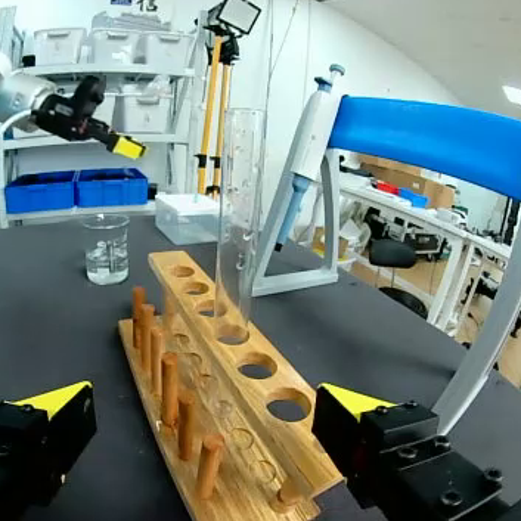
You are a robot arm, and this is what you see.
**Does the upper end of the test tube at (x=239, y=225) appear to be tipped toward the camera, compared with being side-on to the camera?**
yes

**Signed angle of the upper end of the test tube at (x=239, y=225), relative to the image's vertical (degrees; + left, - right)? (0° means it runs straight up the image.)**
-4

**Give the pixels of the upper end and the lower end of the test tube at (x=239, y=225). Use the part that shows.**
(x=245, y=108) and (x=229, y=343)

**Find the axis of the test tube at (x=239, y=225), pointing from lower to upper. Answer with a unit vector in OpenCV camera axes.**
(0.10, -0.92, -0.39)

